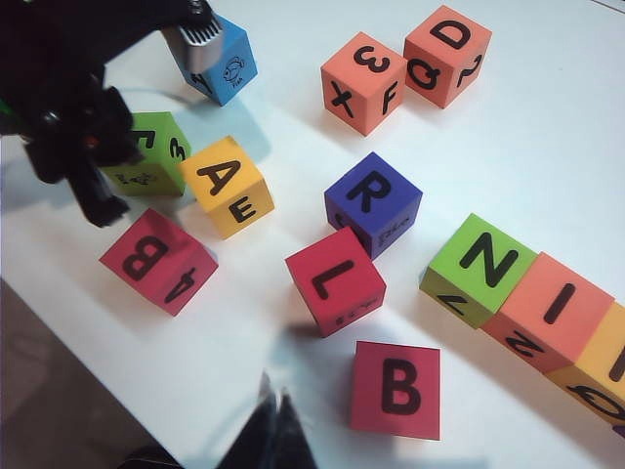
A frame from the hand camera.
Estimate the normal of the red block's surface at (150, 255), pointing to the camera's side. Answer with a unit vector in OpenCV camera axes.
[-0.07, -0.38, -0.92]

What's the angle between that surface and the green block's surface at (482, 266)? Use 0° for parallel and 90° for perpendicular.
2°

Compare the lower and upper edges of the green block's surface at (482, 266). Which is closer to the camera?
lower

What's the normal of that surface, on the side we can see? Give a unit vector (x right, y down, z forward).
[-0.10, -0.40, -0.91]

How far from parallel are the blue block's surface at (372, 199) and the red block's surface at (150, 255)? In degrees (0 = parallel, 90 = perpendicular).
2°

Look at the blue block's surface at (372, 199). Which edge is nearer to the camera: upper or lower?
lower

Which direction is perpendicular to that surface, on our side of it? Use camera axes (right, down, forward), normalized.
[-0.10, -0.40, -0.91]

